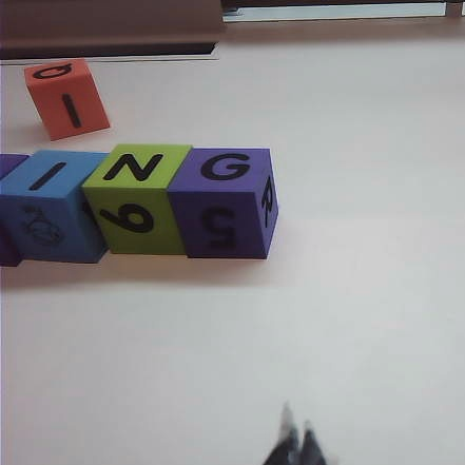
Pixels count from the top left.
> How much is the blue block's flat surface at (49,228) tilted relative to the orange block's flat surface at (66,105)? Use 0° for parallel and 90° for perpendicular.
32 degrees
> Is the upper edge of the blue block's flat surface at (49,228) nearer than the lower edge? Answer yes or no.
yes
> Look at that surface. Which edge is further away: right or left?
left
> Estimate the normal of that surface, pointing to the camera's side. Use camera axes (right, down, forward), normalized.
x=-0.24, y=0.64, z=-0.73
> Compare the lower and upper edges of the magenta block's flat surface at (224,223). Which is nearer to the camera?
upper
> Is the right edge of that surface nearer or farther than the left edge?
nearer
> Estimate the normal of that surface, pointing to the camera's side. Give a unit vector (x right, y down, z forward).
x=-0.18, y=0.64, z=-0.75
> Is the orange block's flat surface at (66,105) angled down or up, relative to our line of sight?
down
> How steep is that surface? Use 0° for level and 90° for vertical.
90 degrees
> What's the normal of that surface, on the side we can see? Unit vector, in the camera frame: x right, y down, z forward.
x=0.29, y=0.54, z=-0.79
